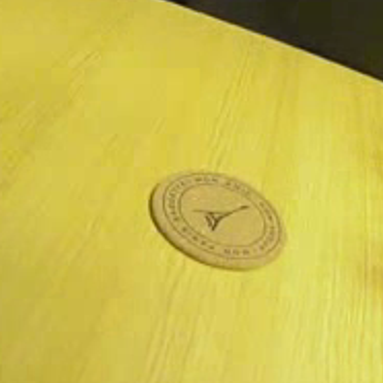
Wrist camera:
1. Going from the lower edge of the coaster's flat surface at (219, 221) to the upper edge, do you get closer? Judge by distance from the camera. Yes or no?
no
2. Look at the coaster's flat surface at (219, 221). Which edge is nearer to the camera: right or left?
the left edge
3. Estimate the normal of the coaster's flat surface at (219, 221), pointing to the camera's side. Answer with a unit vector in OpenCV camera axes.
[0.32, -0.72, -0.62]
